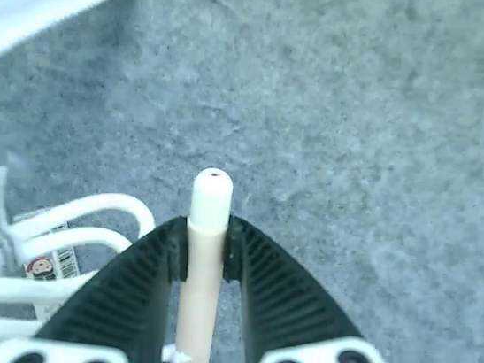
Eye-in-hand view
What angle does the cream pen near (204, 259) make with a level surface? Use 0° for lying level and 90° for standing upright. 13°
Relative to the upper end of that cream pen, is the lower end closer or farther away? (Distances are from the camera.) farther away
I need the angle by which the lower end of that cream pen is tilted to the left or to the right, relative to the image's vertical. 8° to the left
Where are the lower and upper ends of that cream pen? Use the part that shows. (191, 362) and (216, 168)
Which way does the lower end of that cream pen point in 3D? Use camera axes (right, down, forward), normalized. x=-0.14, y=0.94, z=0.30
